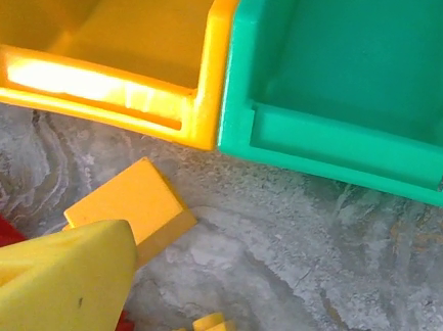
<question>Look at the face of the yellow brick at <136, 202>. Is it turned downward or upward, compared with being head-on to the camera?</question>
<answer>up</answer>
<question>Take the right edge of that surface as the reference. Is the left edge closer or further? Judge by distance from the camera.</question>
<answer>further</answer>
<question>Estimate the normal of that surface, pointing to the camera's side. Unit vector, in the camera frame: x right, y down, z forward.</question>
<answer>(-0.11, -0.26, -0.96)</answer>
